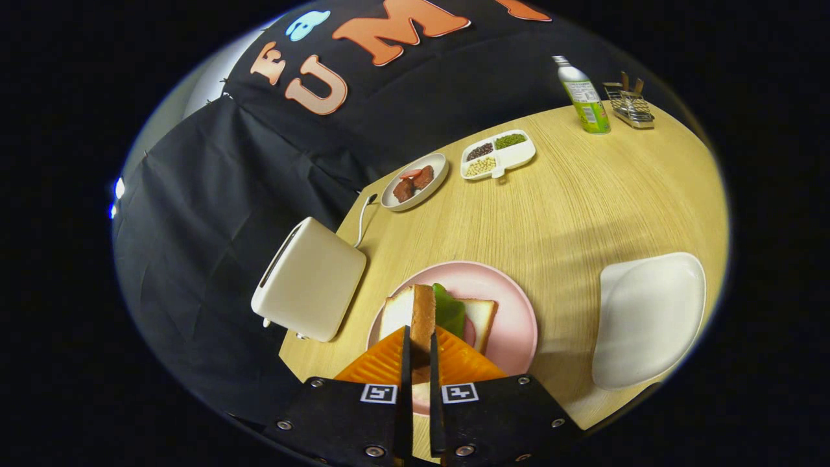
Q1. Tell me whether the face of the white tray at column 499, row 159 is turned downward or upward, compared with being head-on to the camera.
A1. up

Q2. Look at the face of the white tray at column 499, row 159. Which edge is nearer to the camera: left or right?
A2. right

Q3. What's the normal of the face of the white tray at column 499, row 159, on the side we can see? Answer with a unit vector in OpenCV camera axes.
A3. x=-0.64, y=-0.55, z=-0.54

